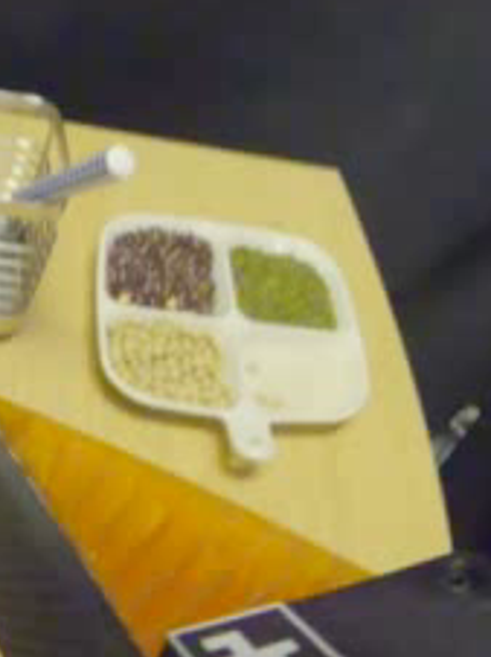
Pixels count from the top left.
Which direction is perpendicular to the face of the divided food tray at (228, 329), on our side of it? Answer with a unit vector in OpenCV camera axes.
x=0.32, y=-0.69, z=-0.65
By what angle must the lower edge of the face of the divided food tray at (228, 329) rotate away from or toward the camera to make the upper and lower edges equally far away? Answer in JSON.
{"turn": "away", "degrees": 47}
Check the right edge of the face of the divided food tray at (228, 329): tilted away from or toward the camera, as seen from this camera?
away
